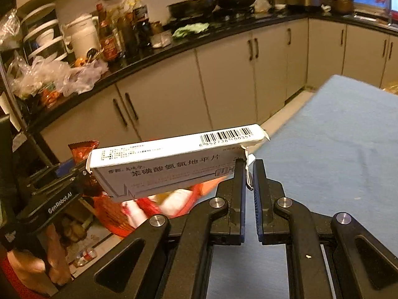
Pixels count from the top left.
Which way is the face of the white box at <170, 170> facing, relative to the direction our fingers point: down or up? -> Down
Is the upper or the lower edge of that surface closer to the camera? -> The upper edge
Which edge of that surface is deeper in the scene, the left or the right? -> The right edge
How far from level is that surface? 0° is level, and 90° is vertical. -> 87°
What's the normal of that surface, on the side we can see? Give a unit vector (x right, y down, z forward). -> x=0.28, y=0.67, z=-0.69
